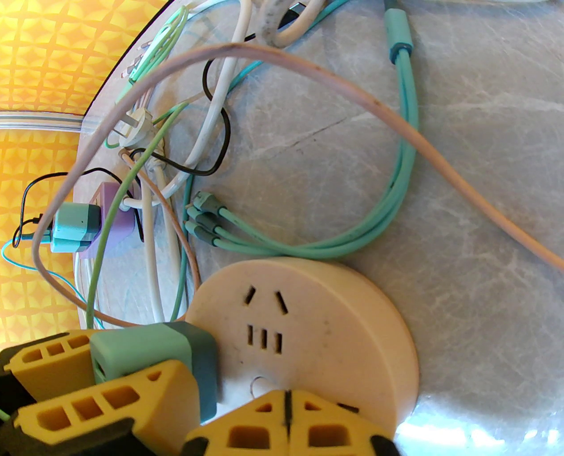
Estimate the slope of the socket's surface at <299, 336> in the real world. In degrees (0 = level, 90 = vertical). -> 3 degrees
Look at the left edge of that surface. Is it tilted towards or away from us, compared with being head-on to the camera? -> Away
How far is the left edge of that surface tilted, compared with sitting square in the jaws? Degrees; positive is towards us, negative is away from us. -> -38
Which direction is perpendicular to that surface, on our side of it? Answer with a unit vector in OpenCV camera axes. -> [-0.61, -0.04, -0.79]
